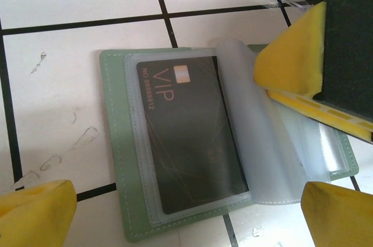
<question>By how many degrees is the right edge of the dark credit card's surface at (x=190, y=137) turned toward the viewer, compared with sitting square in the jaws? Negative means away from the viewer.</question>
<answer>-16</answer>
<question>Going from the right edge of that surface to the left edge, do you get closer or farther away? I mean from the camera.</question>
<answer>closer</answer>
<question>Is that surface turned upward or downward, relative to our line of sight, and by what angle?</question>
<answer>up by 7 degrees</answer>
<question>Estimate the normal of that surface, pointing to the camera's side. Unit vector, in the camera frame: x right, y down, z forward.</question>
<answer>[0.27, -0.17, -0.95]</answer>
